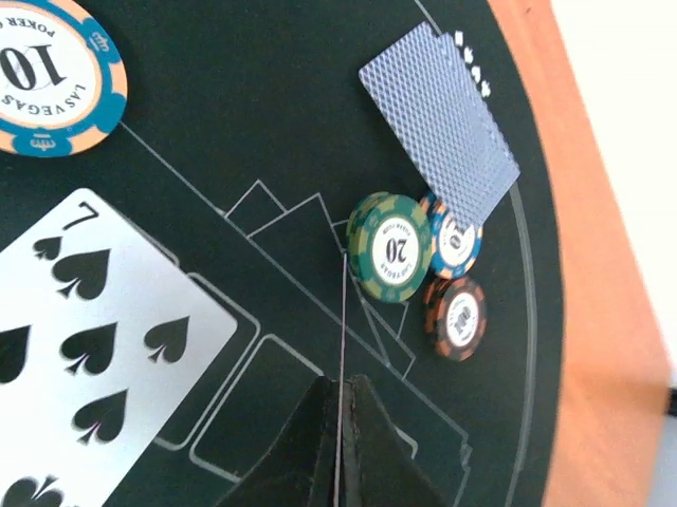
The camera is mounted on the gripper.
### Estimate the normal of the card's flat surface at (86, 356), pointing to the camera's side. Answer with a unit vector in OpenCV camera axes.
[0.64, 0.01, -0.77]

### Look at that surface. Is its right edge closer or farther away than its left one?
farther away

